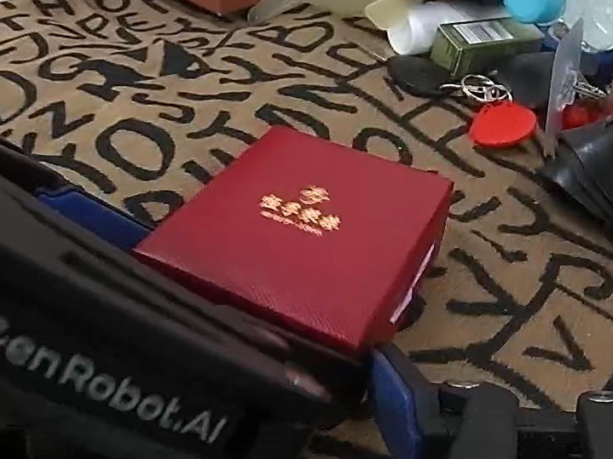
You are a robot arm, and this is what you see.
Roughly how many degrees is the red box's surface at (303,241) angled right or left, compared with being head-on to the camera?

right by 5 degrees

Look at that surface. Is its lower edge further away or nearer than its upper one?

nearer

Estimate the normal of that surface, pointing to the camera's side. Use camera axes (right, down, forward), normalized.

[0.06, -0.74, -0.66]

